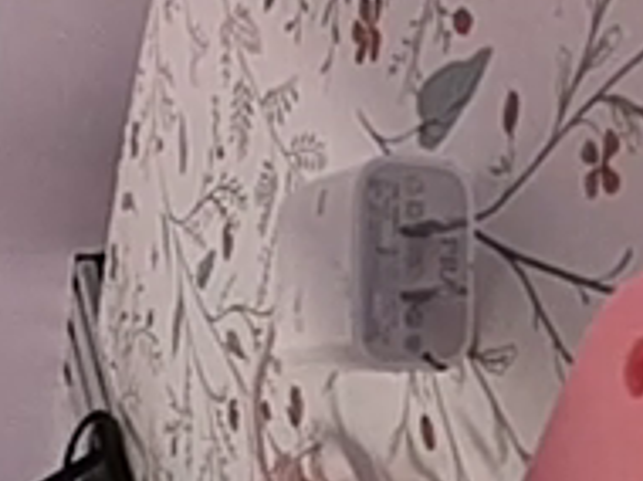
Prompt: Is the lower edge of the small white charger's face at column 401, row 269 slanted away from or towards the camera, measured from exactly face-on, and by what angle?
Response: 4 deg towards

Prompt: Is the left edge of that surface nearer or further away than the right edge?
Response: Nearer

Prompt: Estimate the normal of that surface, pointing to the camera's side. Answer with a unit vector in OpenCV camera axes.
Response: x=0.41, y=-0.08, z=-0.91

